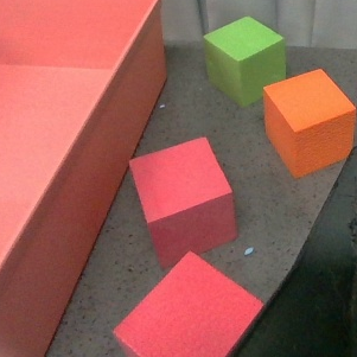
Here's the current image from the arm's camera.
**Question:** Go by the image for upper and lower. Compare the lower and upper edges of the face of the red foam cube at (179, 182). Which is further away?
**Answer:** Upper.

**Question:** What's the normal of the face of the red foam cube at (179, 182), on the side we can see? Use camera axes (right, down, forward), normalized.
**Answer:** x=-0.16, y=-0.65, z=-0.74

